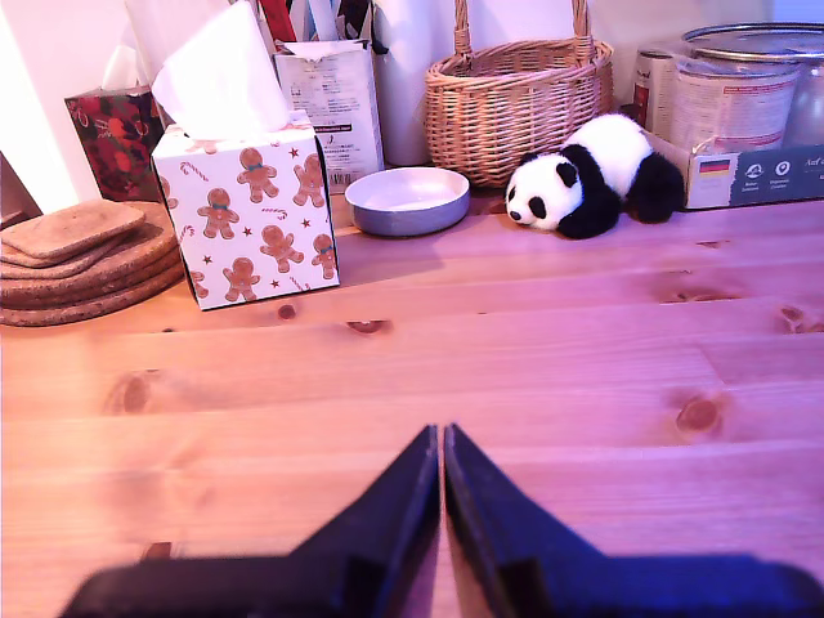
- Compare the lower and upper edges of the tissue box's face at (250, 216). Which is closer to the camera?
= the upper edge
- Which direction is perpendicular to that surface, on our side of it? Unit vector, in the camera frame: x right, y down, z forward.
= [0.24, 0.50, -0.83]
